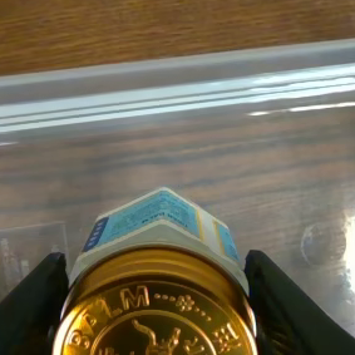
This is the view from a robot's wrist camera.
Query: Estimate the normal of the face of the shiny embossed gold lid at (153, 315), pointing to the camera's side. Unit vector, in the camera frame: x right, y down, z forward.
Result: x=0.01, y=0.09, z=-1.00
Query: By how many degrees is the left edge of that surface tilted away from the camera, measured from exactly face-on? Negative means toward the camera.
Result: 3
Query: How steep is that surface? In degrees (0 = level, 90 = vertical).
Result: 8 deg
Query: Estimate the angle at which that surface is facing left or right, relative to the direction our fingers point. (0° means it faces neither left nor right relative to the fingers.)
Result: 2 deg left
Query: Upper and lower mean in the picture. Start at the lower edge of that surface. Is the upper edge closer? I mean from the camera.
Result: yes
